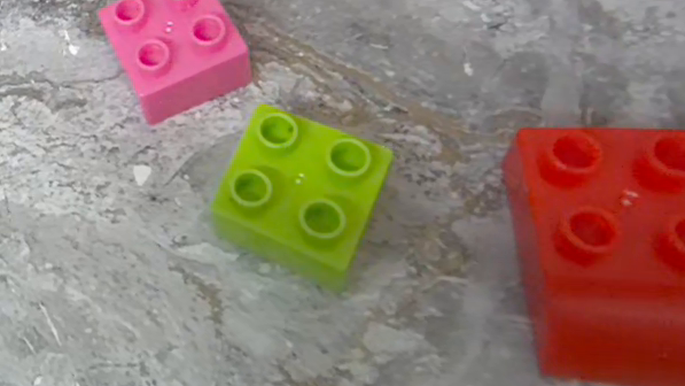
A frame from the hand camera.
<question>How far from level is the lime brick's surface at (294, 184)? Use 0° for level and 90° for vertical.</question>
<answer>1 degree</answer>
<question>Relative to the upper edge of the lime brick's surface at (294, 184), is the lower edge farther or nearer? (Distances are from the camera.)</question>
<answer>Nearer</answer>
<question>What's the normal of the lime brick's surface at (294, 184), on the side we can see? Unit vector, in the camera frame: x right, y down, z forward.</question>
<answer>x=0.02, y=-0.35, z=-0.94</answer>
